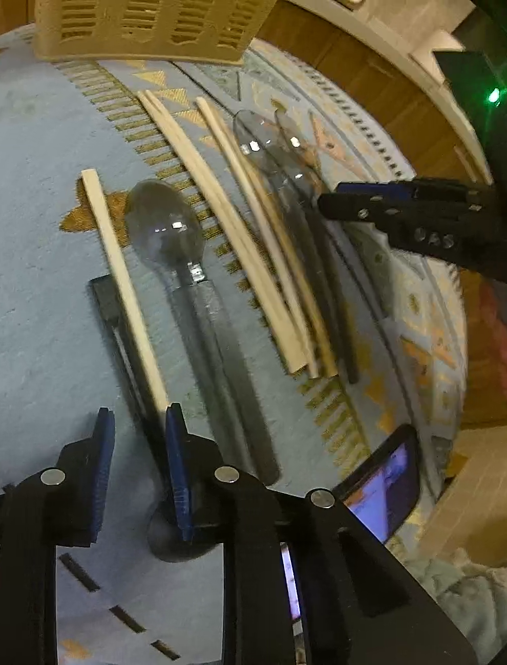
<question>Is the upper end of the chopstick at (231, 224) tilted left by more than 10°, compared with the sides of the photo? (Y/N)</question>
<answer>Y</answer>
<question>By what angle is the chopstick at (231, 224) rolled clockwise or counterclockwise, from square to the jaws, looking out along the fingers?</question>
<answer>26° counterclockwise</answer>
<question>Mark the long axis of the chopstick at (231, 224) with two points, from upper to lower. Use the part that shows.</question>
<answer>(141, 91) and (299, 370)</answer>
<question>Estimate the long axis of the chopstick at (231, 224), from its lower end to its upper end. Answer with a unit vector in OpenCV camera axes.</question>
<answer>(-0.41, -0.91, -0.05)</answer>
